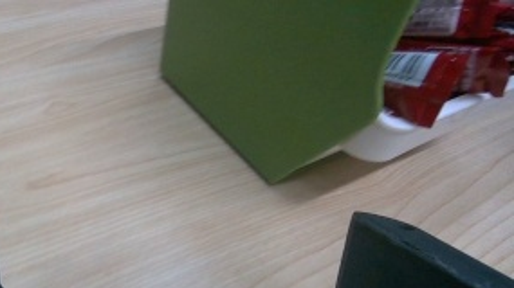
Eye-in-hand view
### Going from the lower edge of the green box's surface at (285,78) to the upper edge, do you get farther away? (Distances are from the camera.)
no

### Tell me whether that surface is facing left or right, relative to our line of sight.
left

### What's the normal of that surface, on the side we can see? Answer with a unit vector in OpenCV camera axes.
(-0.73, 0.25, -0.64)

